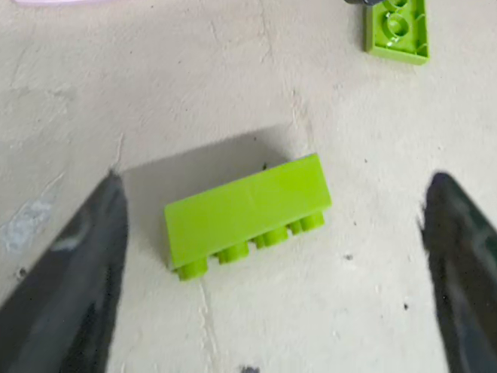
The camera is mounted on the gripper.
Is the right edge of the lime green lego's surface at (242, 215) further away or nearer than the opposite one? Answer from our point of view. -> further away
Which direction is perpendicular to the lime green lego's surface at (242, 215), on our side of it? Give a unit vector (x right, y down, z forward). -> (0.18, -0.13, -0.98)
